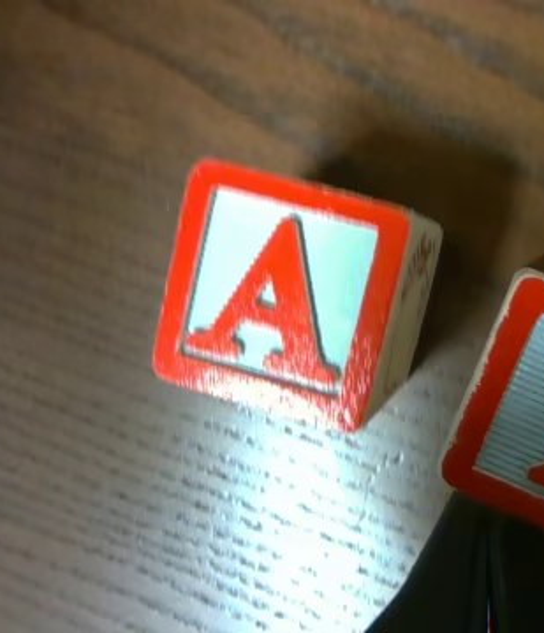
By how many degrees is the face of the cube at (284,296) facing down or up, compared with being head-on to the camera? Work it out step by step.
Normal (right, down, forward): (-0.41, 0.08, -0.91)
Result: 3 degrees down
